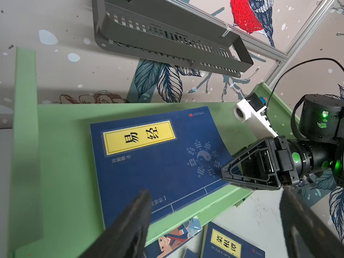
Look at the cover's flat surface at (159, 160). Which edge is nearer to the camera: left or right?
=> left
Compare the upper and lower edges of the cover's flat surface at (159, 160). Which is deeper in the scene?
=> upper
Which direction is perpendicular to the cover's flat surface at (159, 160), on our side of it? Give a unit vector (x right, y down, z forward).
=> [0.35, -0.52, -0.78]
